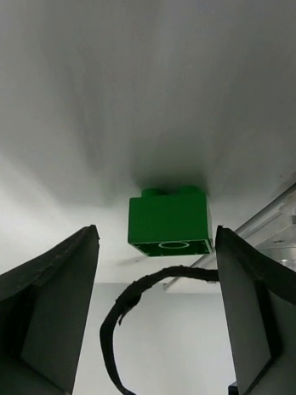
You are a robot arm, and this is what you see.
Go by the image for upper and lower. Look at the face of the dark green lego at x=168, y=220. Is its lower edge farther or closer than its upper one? Closer
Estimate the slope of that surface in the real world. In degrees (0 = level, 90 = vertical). 88 deg
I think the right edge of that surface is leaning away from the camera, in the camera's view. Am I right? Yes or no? No
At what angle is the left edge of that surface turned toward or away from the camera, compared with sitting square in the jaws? 11 deg away
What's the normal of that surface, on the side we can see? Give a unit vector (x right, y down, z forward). (-0.26, -0.37, -0.89)
